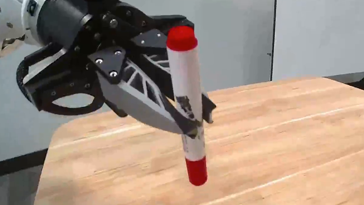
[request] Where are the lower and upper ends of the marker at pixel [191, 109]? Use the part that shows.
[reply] [200, 185] and [181, 26]
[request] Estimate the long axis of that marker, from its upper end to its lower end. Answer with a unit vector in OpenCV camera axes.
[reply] [0.10, 0.80, 0.59]
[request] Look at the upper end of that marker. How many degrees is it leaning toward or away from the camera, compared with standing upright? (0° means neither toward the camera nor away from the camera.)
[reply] toward by 15°
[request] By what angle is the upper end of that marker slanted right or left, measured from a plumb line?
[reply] left by 2°
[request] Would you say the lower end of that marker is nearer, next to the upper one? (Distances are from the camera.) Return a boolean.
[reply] false
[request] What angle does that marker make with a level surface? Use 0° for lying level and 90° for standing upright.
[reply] 75°
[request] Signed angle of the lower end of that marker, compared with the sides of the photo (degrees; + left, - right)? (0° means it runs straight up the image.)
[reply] -7
